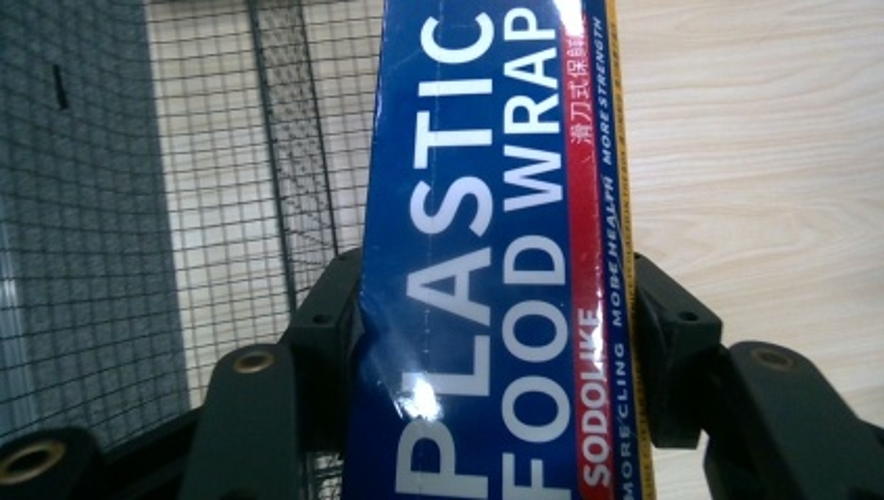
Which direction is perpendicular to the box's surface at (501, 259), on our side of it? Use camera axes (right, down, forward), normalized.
(-0.11, -0.26, -0.96)
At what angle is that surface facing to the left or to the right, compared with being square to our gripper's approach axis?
8 degrees left.
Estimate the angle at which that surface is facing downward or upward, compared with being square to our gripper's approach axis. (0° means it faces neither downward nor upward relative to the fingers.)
33 degrees up.
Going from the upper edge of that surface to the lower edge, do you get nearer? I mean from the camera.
Yep.
